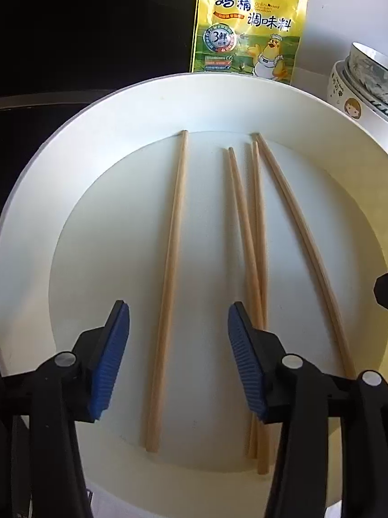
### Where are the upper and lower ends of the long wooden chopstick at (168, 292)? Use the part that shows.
(186, 130) and (151, 452)

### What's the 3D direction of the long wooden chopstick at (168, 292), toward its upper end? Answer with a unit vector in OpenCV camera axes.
[0.07, -0.94, 0.34]

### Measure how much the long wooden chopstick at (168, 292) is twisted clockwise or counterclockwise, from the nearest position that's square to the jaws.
7° CW

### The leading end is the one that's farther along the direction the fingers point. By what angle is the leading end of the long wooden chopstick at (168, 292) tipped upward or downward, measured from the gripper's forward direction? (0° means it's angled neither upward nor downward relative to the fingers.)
50° up

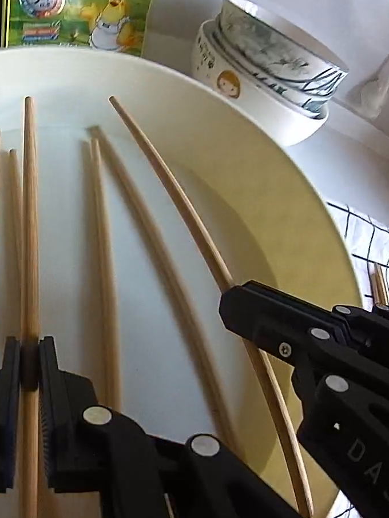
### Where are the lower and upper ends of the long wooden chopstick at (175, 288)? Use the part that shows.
(231, 455) and (98, 128)

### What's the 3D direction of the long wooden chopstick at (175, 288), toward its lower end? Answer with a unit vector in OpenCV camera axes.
[0.42, 0.89, -0.18]

